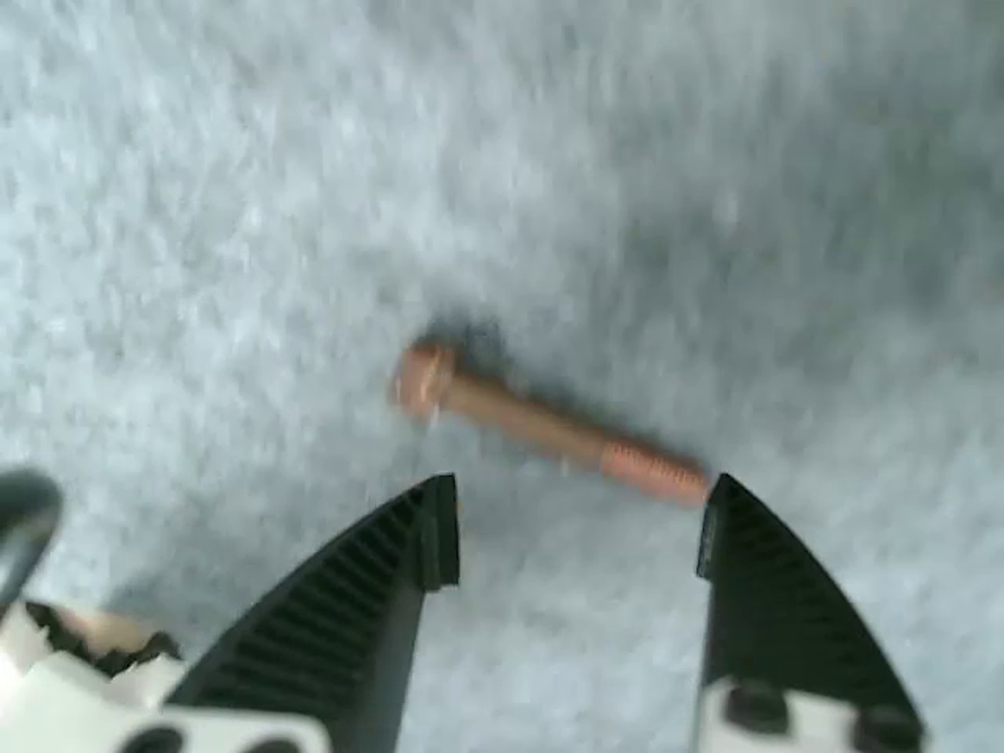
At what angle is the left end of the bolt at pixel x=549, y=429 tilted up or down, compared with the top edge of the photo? Up by 23°.
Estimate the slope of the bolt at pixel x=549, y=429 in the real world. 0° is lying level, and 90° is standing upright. 0°.
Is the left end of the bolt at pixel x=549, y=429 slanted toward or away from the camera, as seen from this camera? Toward the camera.
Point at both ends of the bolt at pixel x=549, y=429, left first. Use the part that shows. x=397, y=365 and x=708, y=496
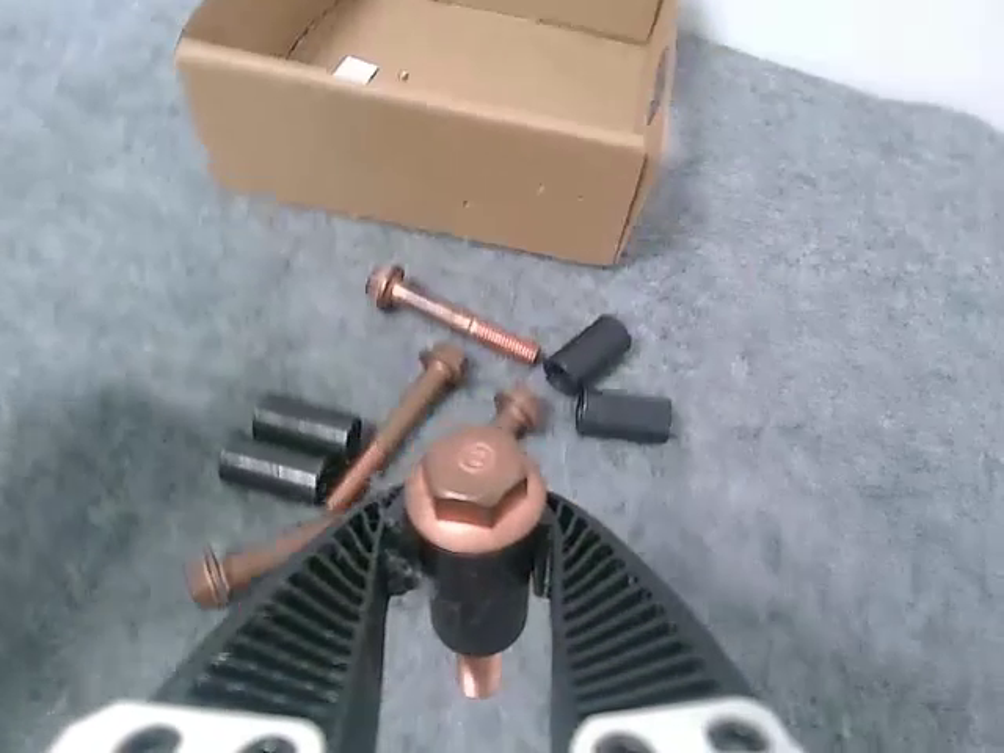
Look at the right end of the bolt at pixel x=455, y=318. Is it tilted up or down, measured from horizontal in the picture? Down.
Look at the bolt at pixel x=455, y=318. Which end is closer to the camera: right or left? The right end.
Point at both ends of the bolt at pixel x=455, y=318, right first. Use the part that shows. x=538, y=357 and x=368, y=277
